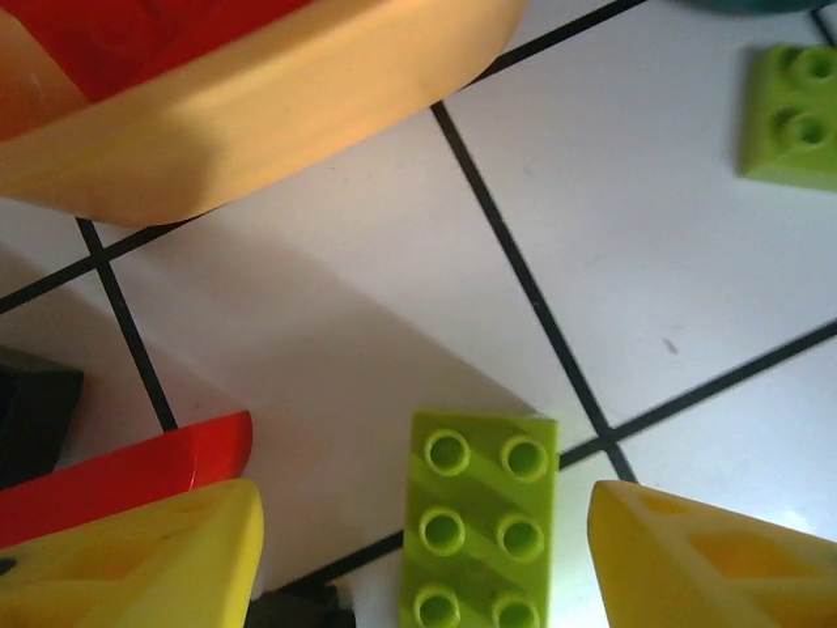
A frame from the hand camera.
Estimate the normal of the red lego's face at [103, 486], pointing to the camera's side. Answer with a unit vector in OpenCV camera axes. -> (-0.06, -0.12, -0.99)
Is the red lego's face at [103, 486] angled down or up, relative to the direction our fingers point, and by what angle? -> 33 deg up
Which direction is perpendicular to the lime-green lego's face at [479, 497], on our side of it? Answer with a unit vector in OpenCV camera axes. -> (-0.05, -0.09, -0.99)
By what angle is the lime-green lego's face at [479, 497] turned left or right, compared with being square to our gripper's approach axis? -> 3 deg left
